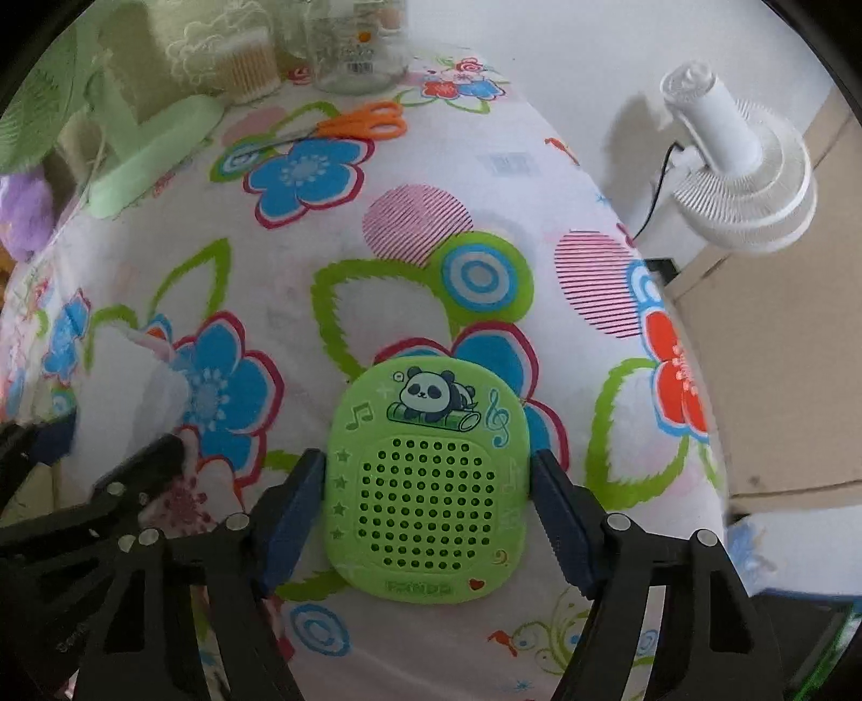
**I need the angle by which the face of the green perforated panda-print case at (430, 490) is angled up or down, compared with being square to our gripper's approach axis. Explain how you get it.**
Normal (right, down, forward): (0.03, -0.35, -0.94)
Fingers: (-0.01, -0.20, 0.98)
Result: 32 deg up

